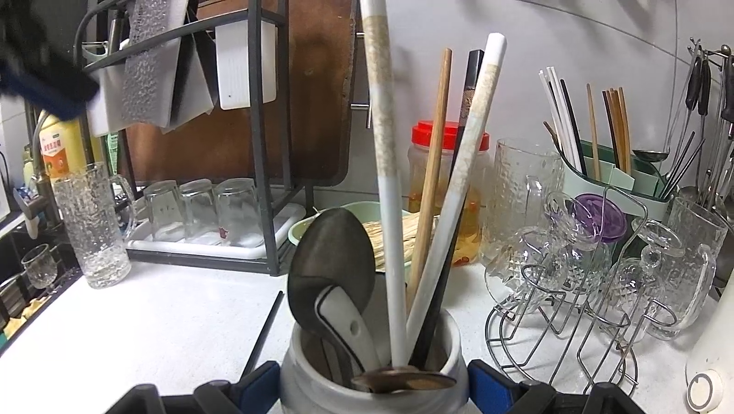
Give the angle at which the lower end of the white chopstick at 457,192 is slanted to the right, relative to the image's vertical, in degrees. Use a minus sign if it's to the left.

-16

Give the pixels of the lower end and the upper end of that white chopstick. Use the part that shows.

406,351 and 496,32

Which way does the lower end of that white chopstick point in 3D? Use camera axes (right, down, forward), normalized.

(-0.26, 0.96, 0.02)

